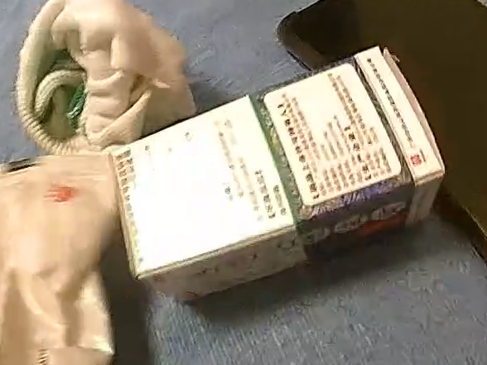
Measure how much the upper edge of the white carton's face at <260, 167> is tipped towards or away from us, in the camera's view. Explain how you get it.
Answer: Normal (right, down, forward): (-0.24, -0.40, -0.89)
Result: Away from us by 26 deg
